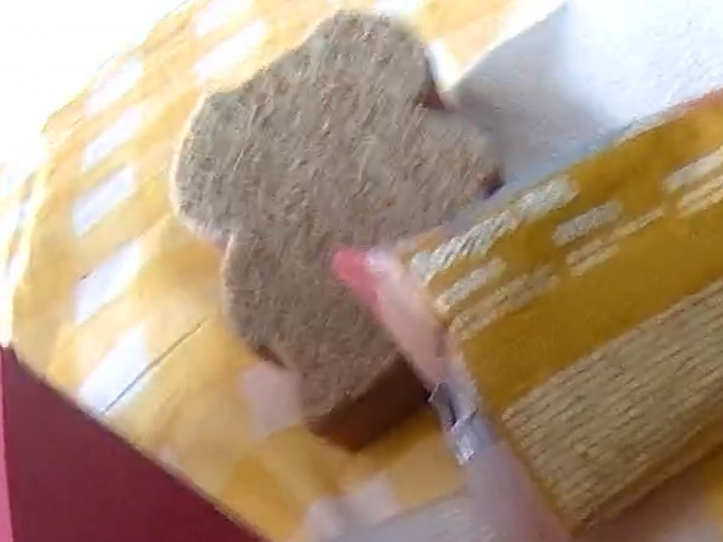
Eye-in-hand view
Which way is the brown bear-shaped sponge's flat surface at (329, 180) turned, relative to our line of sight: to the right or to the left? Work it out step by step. Normal (right, down, forward): (-0.39, -0.42, -0.82)
Result: left
